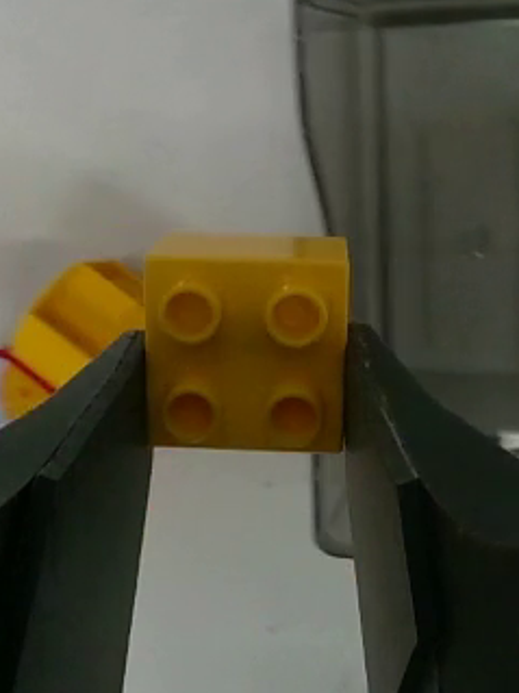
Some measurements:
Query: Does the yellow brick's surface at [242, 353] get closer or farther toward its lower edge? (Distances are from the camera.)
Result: farther
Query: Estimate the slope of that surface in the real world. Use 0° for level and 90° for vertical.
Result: 14 deg
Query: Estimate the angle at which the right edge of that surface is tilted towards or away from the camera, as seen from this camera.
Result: towards by 6 deg
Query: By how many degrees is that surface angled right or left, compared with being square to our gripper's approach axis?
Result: left by 4 deg
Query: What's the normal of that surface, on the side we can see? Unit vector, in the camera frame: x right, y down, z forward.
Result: x=-0.09, y=0.26, z=-0.96
